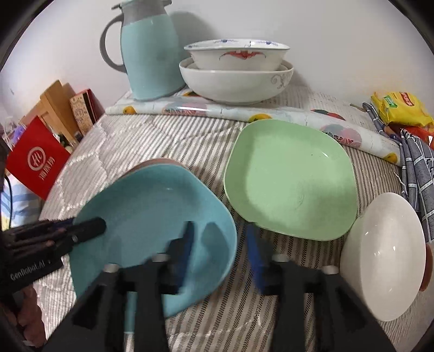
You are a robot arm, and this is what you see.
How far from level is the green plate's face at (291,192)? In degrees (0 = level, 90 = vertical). 0 degrees
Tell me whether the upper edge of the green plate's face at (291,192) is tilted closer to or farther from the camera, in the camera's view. Farther from the camera
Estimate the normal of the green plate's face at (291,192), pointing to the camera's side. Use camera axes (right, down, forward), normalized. [-0.09, -0.55, -0.83]
